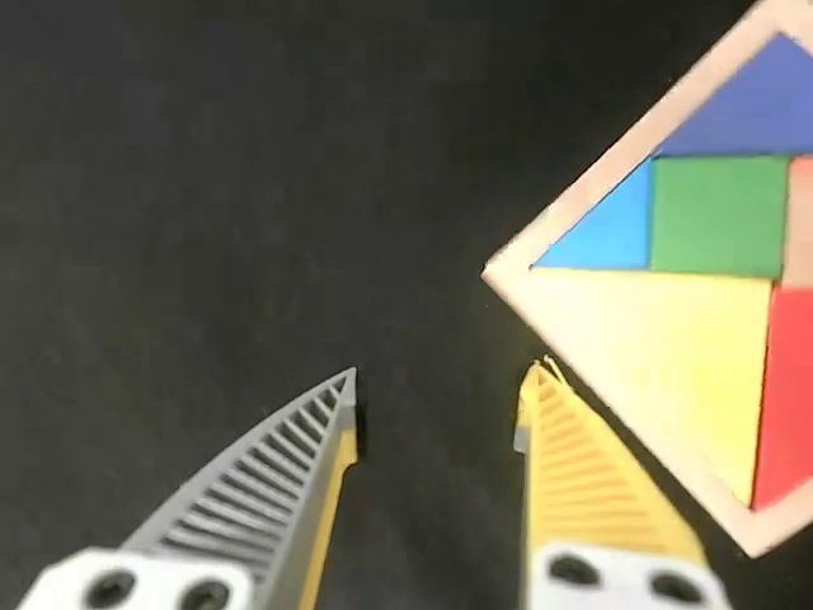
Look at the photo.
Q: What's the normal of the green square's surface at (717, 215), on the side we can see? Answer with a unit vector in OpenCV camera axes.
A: [-0.27, 0.07, -0.96]
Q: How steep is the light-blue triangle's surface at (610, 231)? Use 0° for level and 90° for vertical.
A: 3°
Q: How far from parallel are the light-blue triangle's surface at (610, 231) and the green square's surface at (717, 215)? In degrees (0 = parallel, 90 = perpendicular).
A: 3°
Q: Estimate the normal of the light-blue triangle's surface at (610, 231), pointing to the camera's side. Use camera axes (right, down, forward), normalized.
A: [-0.23, 0.03, -0.97]
